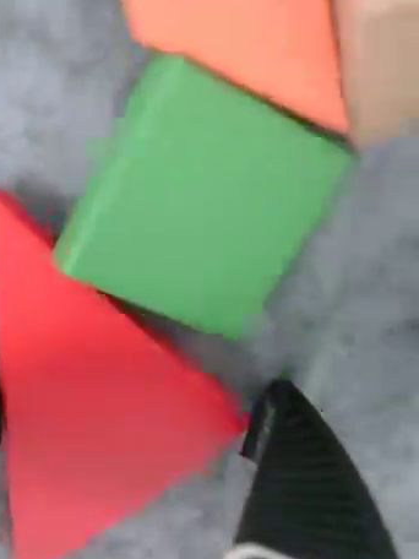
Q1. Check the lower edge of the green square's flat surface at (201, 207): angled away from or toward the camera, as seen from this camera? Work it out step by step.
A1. Normal (right, down, forward): x=0.37, y=0.44, z=-0.82
Result: Away

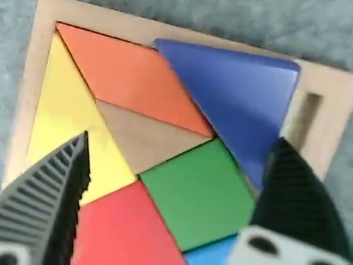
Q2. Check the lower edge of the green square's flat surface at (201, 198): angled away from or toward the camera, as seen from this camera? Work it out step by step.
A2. Normal (right, down, forward): x=-0.08, y=0.28, z=-0.96
Result: Away

